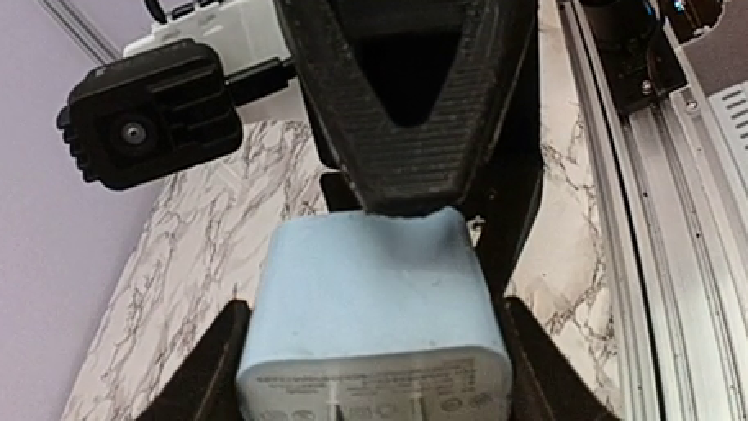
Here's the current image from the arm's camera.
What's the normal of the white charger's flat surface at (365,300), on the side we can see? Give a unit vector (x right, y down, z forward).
x=-0.09, y=-0.85, z=-0.52

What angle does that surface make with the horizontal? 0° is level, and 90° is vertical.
33°

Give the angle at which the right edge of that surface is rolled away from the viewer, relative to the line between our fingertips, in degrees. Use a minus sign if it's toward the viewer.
-4

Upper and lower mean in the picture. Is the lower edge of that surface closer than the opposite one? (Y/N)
Y

